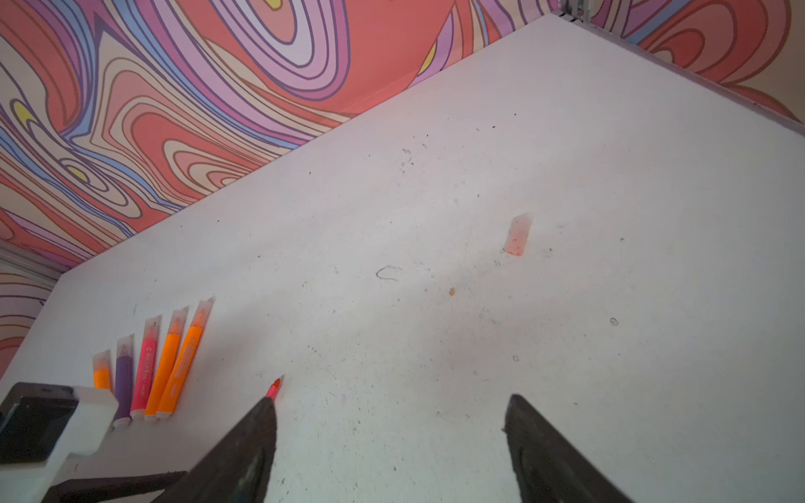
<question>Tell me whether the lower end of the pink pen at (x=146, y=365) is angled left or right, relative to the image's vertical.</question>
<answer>left</answer>
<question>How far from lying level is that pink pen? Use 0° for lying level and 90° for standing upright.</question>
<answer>1°</answer>
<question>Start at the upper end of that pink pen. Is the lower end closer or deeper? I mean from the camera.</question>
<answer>closer</answer>
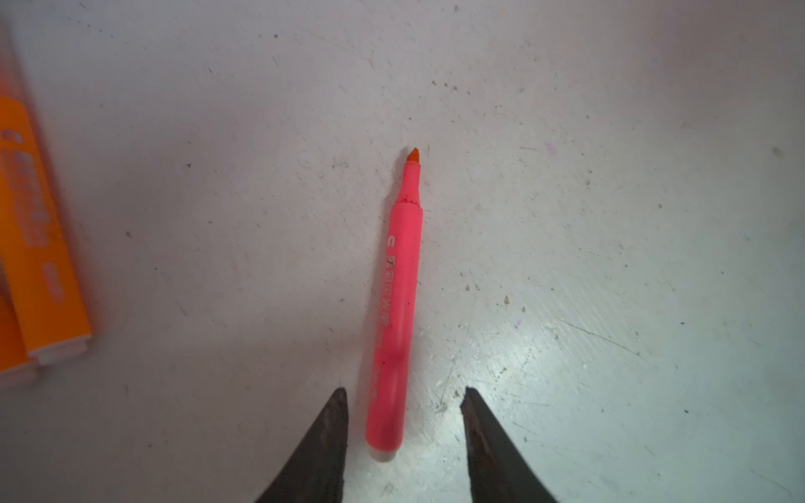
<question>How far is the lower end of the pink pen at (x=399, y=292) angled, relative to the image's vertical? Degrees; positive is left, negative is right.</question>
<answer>6</answer>
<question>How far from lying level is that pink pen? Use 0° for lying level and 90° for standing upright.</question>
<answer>1°</answer>
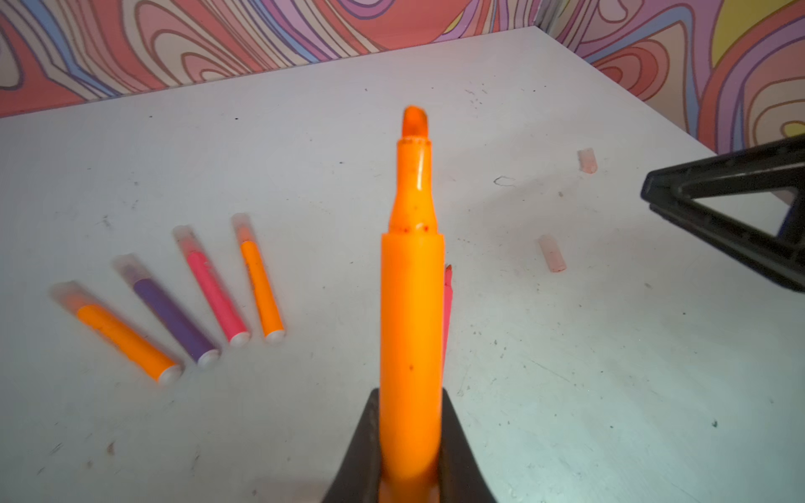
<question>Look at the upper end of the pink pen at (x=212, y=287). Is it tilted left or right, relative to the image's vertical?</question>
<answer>left</answer>
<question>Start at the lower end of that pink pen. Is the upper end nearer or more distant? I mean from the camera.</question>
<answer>more distant</answer>
